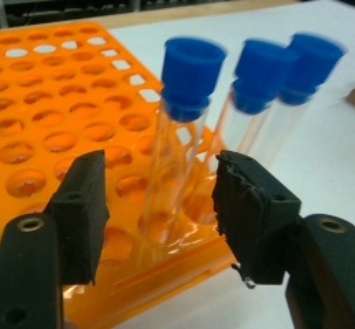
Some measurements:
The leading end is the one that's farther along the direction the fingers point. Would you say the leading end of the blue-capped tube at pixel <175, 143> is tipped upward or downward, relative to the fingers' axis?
downward

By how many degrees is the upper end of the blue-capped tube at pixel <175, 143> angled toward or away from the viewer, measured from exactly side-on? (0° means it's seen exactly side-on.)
toward the viewer by 45 degrees

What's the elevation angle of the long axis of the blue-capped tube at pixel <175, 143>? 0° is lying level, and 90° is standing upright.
89 degrees

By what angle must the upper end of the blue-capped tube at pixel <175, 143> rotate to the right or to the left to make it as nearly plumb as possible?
0 degrees

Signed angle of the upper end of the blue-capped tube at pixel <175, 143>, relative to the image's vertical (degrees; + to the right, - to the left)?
12

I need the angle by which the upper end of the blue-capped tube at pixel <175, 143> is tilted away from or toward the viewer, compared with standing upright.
away from the viewer by 1 degree

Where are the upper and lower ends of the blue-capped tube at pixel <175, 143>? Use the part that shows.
<197, 38> and <154, 242>

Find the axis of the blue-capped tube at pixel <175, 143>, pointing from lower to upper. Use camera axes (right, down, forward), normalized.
x=0.16, y=-0.71, z=-0.69

